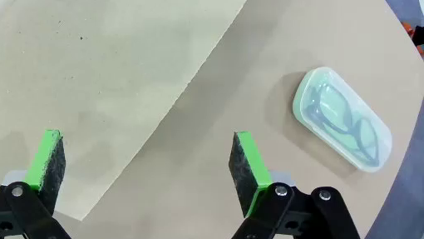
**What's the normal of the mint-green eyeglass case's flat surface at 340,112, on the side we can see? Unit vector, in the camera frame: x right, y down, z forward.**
x=0.41, y=-0.02, z=-0.91

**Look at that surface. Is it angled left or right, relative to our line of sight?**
Right

